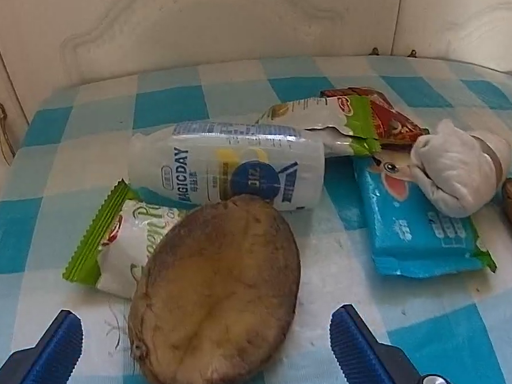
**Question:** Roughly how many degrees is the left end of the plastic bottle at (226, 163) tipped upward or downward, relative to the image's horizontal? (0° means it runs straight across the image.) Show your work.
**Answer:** Ends: left (128, 166); right (324, 163)
Result: down by 1 degree

